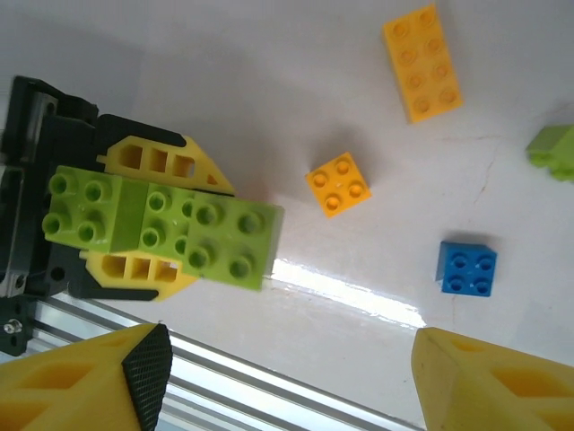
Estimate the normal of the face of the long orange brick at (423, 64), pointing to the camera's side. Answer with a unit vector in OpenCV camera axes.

[-0.19, 0.19, -0.96]

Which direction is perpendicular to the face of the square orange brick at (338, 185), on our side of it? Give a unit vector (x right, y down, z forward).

[-0.18, 0.17, -0.97]

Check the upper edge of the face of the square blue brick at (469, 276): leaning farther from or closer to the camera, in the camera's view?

Closer to the camera

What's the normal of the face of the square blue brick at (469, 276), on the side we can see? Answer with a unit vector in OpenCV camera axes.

[-0.21, 0.16, -0.97]

